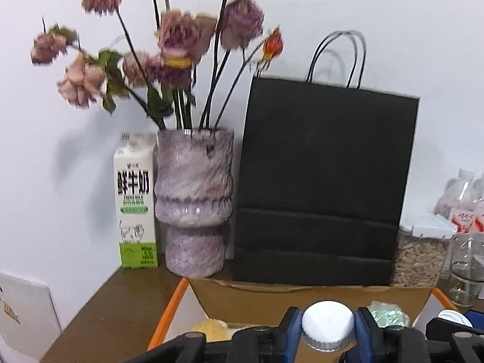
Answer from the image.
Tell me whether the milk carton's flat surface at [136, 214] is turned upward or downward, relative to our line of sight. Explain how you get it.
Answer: Normal (right, down, forward): [0.11, 0.18, -0.98]
Result: down
